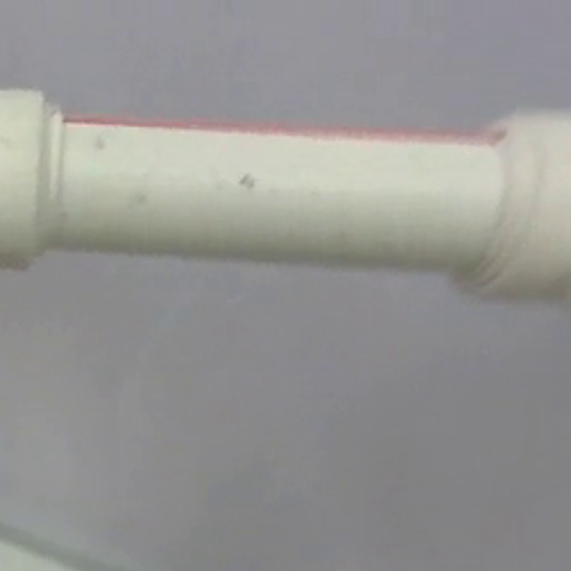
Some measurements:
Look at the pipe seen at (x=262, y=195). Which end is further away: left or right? right
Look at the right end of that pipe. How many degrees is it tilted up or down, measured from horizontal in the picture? down by 3 deg
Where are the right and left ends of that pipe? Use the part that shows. (x=501, y=207) and (x=54, y=184)
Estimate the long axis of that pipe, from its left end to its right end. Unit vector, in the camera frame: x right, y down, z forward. (0.95, 0.11, 0.30)
